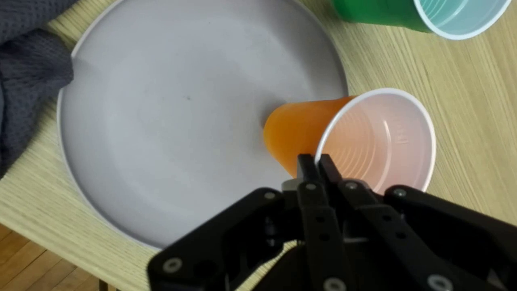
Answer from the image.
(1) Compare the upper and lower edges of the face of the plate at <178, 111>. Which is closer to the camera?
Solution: the upper edge
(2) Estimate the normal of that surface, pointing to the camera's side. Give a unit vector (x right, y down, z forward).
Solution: (0.29, 0.33, -0.90)
